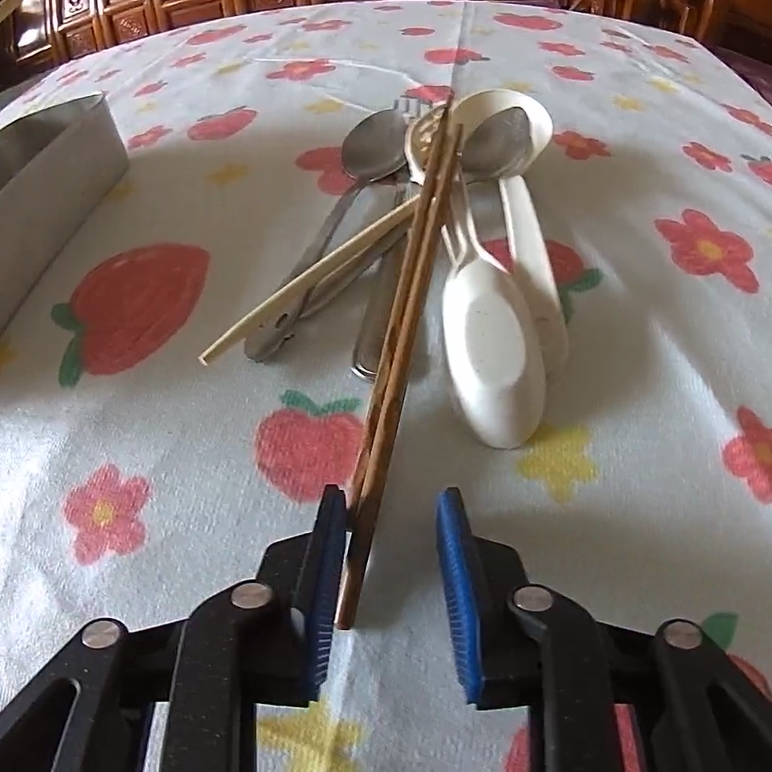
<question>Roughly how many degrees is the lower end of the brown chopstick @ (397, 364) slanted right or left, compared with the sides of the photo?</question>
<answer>Left by 13 degrees.</answer>
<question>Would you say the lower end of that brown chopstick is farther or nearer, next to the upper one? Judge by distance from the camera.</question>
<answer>Nearer.</answer>
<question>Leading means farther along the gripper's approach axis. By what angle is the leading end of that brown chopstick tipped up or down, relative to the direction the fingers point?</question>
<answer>Up by 47 degrees.</answer>
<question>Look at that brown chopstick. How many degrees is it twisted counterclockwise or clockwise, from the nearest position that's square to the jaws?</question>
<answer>Clockwise by 15 degrees.</answer>
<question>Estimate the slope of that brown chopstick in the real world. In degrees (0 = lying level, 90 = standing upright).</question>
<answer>6 degrees.</answer>
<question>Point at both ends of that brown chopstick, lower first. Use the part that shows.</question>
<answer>(338, 628) and (455, 100)</answer>
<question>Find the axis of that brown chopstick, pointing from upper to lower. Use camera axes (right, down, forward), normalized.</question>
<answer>(-0.20, 0.87, -0.45)</answer>
